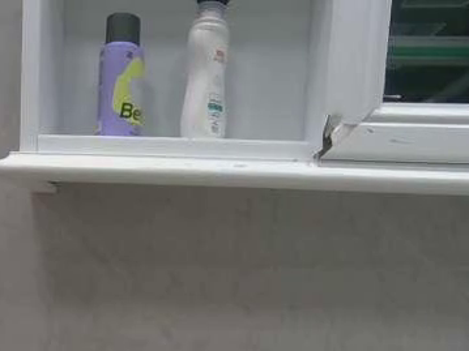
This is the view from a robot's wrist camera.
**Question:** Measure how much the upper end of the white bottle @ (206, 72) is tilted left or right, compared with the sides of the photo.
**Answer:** right by 1 degree

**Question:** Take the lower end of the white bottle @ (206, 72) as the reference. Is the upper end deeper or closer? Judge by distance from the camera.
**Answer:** deeper

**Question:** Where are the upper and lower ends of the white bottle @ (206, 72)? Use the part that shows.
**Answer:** (208, 0) and (204, 137)

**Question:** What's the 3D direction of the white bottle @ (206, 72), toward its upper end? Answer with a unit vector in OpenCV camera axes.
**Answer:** x=0.01, y=-1.00, z=0.09

